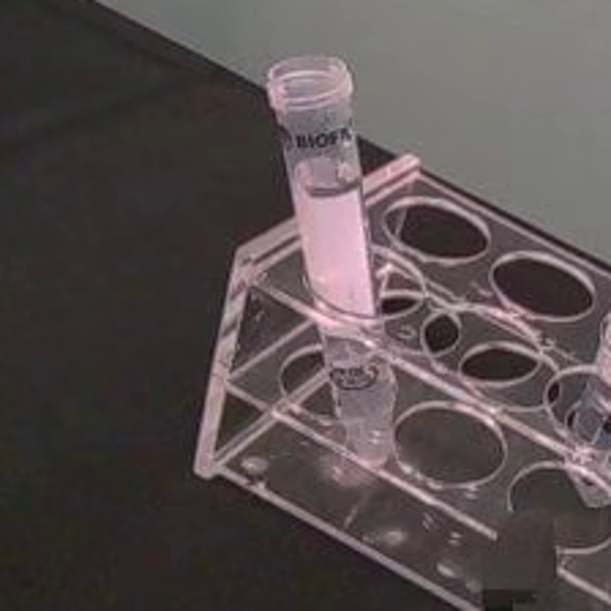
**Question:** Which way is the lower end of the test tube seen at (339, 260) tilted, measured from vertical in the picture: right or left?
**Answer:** right

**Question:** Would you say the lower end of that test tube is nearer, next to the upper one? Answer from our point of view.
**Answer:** no

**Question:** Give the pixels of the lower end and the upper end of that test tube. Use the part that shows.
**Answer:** (373, 465) and (306, 56)

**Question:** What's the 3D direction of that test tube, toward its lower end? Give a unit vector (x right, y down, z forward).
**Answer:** (0.16, 0.83, 0.53)

